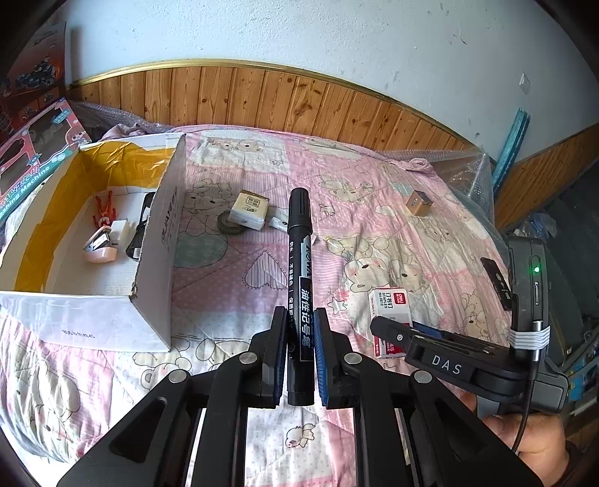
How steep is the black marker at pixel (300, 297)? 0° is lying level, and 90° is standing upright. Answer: 14°
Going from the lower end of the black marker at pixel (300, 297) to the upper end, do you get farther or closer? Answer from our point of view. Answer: farther
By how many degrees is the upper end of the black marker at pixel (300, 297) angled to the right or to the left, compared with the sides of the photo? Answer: left by 1°
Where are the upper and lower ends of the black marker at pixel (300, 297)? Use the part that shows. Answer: (299, 187) and (301, 405)
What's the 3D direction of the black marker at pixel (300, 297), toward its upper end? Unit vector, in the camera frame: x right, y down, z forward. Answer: (-0.01, -0.87, 0.50)
